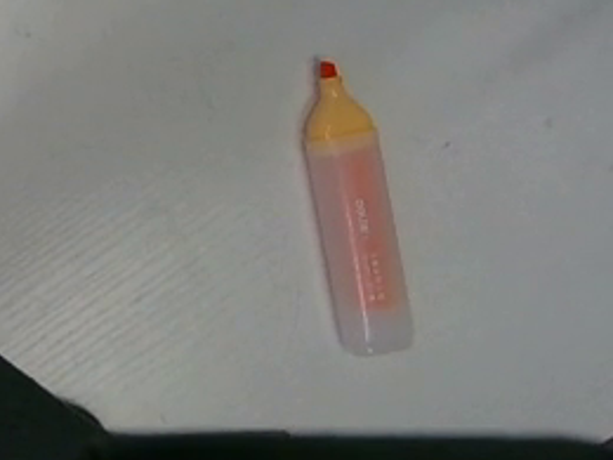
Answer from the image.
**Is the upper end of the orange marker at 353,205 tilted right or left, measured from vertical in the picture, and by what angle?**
left by 11°

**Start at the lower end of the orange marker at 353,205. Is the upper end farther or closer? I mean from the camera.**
closer

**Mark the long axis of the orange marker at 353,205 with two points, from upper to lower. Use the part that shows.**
325,61 and 381,354

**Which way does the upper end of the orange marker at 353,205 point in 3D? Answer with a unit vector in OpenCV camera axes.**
(-0.16, -0.96, -0.22)

